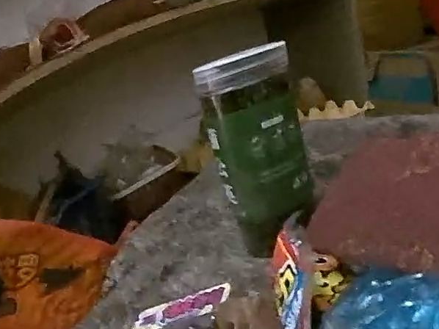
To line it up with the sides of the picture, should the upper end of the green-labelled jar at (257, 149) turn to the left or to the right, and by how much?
turn it 13 deg to the right
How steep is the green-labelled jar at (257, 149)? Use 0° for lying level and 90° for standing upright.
86 deg
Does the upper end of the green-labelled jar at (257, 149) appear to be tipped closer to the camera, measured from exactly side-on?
yes
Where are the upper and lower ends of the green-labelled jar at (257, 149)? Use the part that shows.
(239, 50) and (283, 248)
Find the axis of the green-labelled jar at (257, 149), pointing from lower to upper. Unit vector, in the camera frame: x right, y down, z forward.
[-0.30, -0.93, -0.21]
